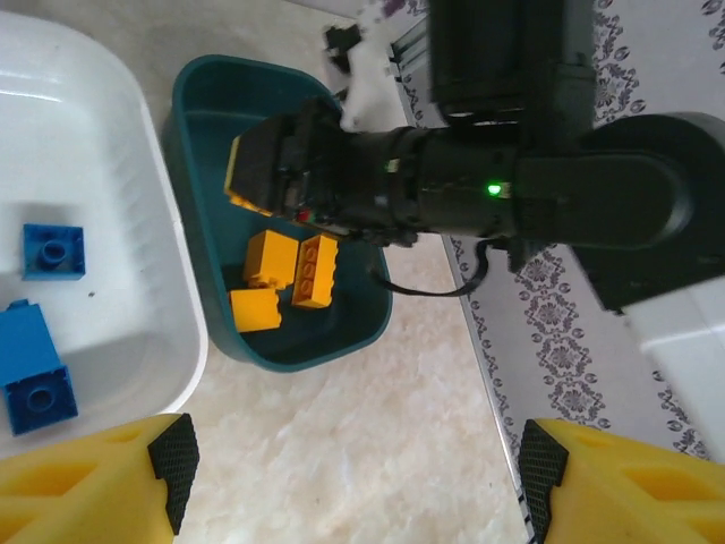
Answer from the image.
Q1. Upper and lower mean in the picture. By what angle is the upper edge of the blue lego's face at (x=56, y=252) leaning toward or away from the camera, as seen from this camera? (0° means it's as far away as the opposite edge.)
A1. away by 7 deg

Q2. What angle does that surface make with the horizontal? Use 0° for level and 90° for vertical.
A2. 10 deg

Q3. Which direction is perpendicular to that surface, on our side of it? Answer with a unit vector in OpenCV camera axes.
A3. (0.60, -0.08, -0.79)

